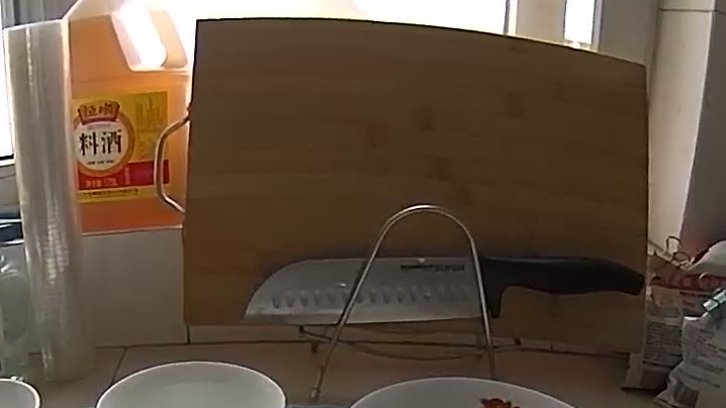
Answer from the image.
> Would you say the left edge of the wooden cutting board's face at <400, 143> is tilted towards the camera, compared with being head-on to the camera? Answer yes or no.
Yes
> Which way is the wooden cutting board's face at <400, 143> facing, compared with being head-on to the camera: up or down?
Up
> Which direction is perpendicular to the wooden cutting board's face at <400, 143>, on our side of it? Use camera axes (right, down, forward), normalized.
(0.09, -0.18, -0.98)
